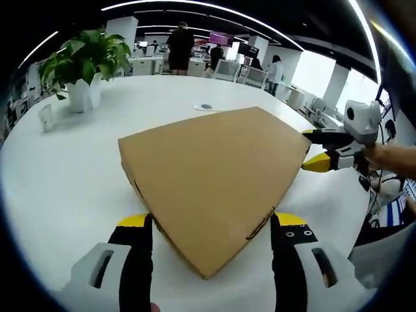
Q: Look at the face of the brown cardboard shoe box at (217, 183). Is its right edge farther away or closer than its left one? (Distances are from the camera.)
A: farther away
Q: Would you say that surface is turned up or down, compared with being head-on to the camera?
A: up
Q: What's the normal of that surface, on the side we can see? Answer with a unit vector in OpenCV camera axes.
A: x=0.17, y=-0.73, z=-0.66
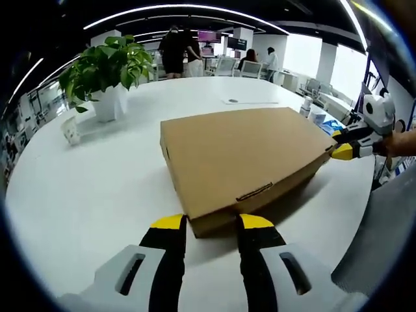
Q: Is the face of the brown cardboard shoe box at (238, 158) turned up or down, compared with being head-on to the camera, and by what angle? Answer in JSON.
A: {"direction": "up", "degrees": 45}
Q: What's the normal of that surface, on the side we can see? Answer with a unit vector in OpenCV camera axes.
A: x=0.02, y=-0.72, z=-0.70
